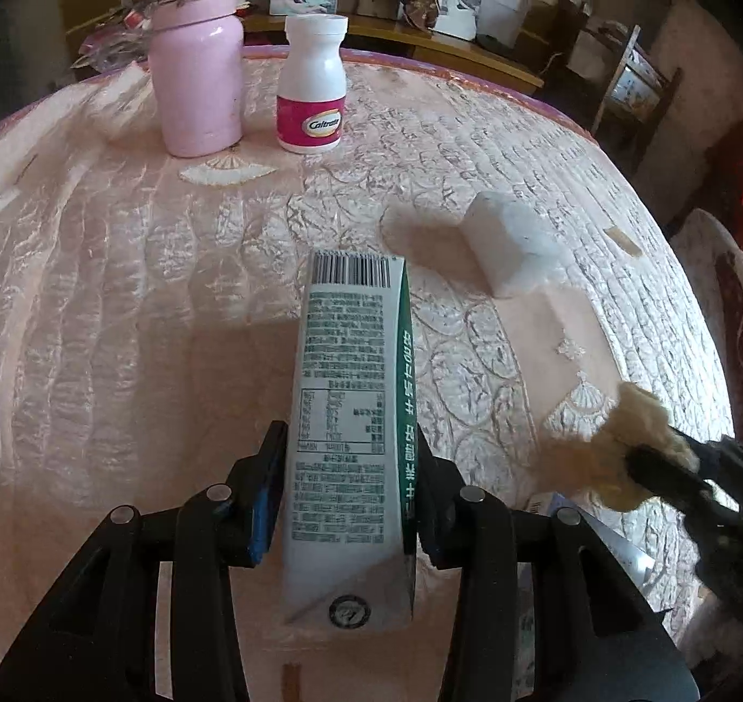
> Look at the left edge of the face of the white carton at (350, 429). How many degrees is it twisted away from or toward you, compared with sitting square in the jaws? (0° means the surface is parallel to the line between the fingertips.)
0°
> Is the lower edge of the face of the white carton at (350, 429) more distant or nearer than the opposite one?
Nearer
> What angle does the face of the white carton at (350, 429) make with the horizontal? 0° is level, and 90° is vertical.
6°
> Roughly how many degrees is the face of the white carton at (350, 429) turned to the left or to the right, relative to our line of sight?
To the right by 2°
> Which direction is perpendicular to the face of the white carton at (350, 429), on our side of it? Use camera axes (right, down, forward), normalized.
x=0.09, y=-0.41, z=-0.91
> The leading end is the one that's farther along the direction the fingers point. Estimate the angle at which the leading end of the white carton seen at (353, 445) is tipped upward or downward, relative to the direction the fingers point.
Upward by 51°
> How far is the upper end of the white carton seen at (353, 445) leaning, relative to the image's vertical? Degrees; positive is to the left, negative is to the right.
-2
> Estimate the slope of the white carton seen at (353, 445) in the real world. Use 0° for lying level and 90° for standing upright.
1°
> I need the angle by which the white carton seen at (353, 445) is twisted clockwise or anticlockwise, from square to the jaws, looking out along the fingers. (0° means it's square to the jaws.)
Clockwise by 3°
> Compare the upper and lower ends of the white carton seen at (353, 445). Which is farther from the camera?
The upper end
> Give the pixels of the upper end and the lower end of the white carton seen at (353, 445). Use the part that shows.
(358, 251) and (346, 634)
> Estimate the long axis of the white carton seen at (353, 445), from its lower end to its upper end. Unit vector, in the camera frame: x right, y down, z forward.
x=0.00, y=-0.91, z=0.41
